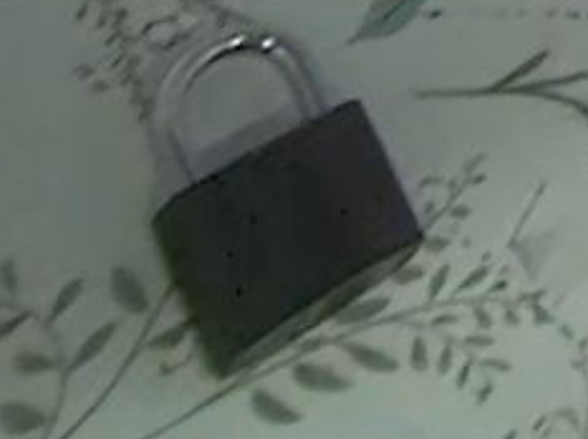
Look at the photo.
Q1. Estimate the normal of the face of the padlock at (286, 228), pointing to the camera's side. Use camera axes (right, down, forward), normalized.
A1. x=0.22, y=-0.38, z=-0.90

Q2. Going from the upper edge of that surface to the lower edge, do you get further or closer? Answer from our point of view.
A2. Closer

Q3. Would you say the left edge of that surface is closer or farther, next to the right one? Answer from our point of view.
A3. Closer

